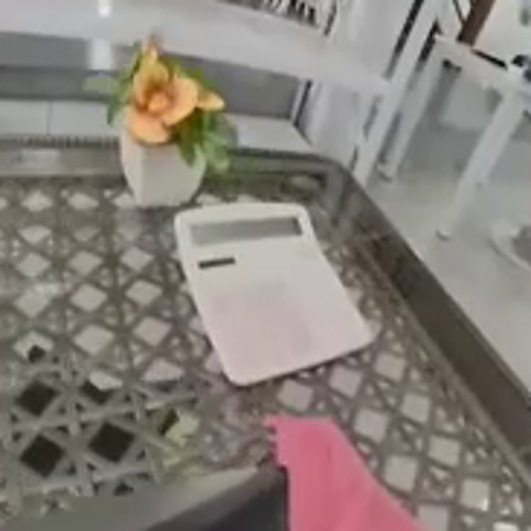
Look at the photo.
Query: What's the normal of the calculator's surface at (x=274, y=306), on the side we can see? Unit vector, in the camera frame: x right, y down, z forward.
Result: x=0.23, y=-0.64, z=-0.74
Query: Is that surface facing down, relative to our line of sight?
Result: No.
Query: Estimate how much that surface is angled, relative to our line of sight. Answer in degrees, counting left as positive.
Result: -16
